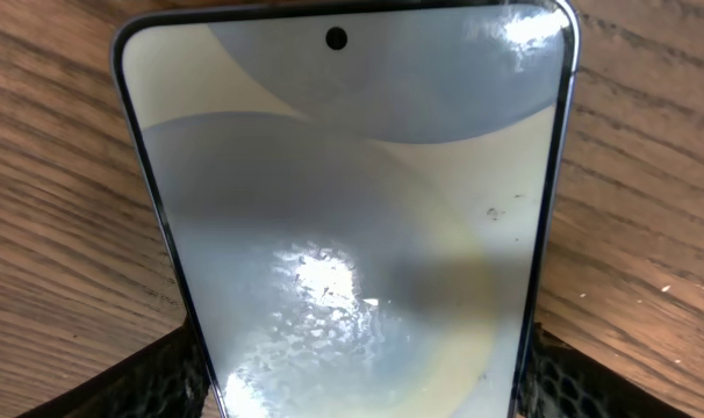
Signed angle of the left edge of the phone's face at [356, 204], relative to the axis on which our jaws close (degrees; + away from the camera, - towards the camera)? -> 2
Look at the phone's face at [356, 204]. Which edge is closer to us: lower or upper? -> The upper edge
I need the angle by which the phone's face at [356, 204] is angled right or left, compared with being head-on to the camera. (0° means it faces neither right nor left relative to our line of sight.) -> 4 degrees left
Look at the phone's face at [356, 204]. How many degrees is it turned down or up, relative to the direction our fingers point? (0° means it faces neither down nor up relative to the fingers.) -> 3 degrees up
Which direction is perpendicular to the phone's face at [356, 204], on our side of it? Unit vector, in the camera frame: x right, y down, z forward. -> x=-0.07, y=0.39, z=-0.92
